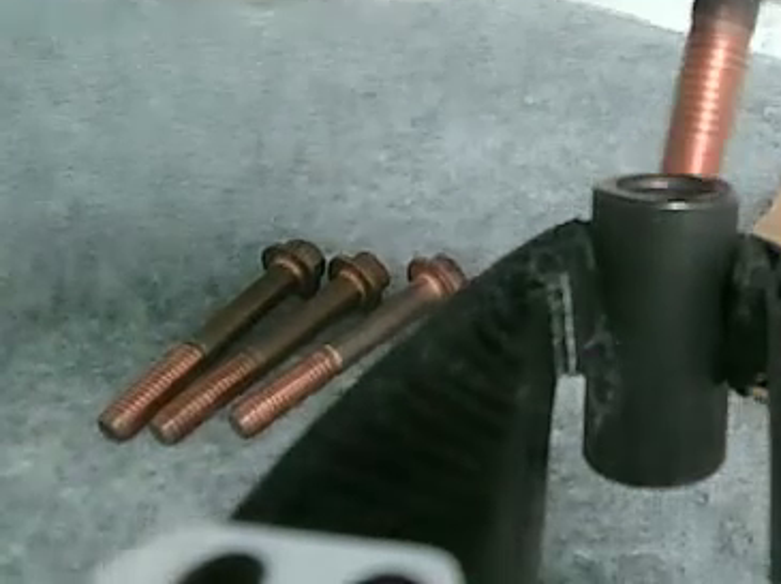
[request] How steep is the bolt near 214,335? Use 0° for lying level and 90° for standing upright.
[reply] 4 degrees
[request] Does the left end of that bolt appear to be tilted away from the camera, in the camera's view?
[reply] No
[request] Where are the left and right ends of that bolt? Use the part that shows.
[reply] 103,432 and 316,247
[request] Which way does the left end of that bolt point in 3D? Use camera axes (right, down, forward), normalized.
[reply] x=-0.56, y=0.59, z=-0.59
